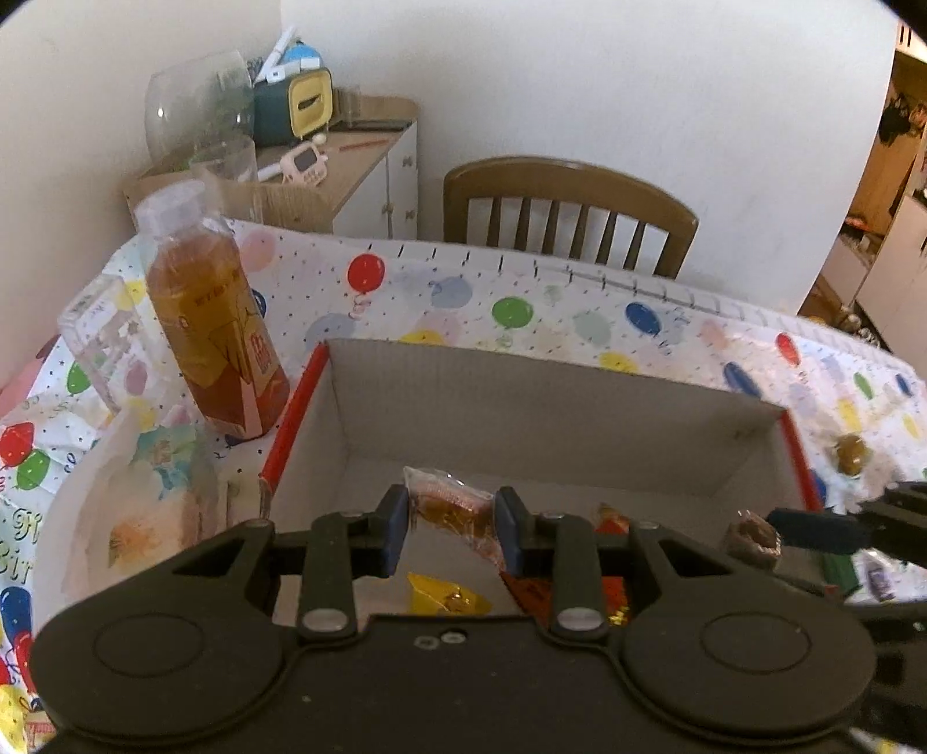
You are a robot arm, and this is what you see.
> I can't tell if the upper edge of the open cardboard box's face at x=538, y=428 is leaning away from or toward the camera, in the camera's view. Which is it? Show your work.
Normal (right, down, forward): (-0.12, 0.67, -0.73)
Result: toward
